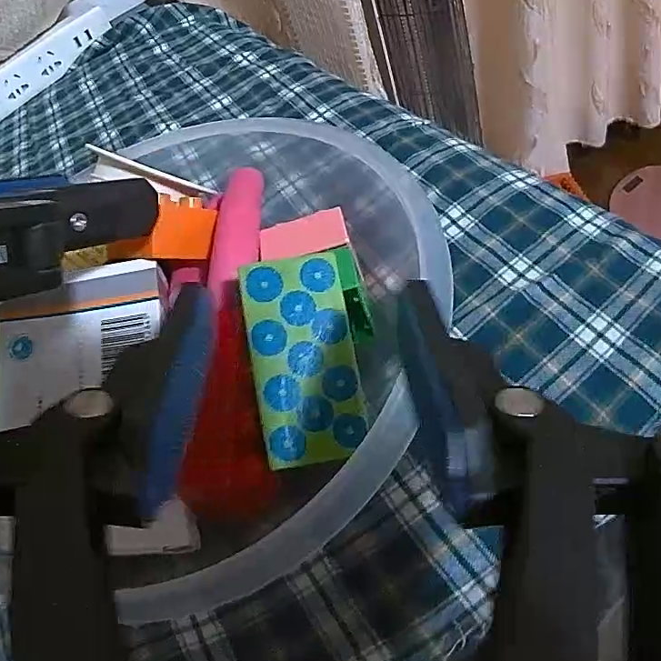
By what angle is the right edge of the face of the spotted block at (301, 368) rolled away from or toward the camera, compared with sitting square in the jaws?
away from the camera by 3°

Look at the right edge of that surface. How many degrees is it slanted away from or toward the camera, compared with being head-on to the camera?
away from the camera by 3°

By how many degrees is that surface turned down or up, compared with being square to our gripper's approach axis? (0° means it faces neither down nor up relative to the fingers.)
up by 42°

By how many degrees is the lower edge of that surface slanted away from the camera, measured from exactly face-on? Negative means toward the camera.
-5

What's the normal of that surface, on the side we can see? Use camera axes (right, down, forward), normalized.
(0.10, -0.15, -0.98)

